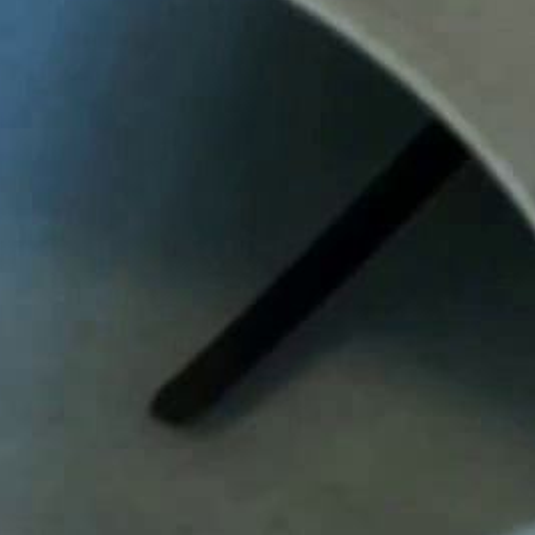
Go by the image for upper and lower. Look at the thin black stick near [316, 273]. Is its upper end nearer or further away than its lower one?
Further away.
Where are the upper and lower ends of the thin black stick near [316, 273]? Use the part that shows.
[455, 134] and [165, 425]
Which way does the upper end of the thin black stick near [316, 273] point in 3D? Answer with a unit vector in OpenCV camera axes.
(0.61, -0.72, 0.34)
